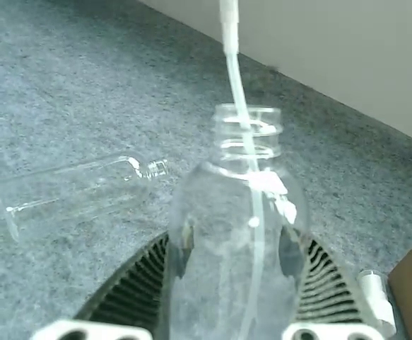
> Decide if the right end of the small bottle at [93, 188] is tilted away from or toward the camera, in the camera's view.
away from the camera
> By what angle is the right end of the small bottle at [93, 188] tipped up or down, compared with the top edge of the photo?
up by 20°
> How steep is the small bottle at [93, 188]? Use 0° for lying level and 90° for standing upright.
0°
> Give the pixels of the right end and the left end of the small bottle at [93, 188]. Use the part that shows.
[166, 162] and [4, 220]
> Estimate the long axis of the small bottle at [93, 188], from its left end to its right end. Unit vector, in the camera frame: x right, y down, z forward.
x=0.77, y=-0.32, z=0.55
